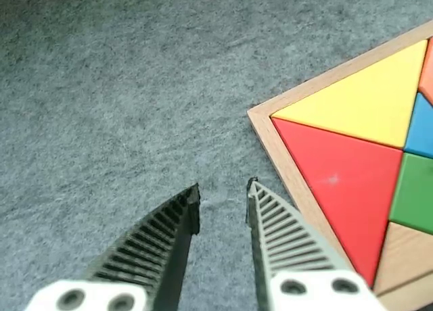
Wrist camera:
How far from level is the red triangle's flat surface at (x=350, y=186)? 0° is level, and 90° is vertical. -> 1 degree.
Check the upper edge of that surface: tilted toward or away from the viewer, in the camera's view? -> Away.
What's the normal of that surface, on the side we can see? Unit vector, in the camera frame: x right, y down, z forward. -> x=-0.26, y=-0.33, z=-0.91
